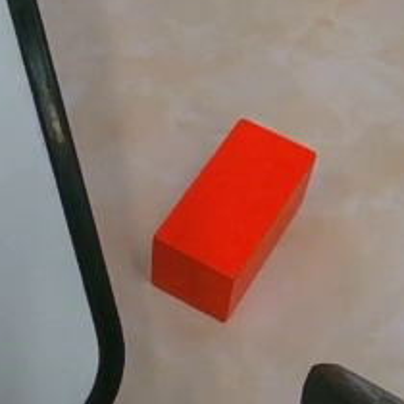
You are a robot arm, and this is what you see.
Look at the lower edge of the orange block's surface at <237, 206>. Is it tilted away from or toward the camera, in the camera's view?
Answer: toward the camera
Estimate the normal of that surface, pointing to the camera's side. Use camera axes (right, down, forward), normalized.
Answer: (0.10, -0.58, -0.81)
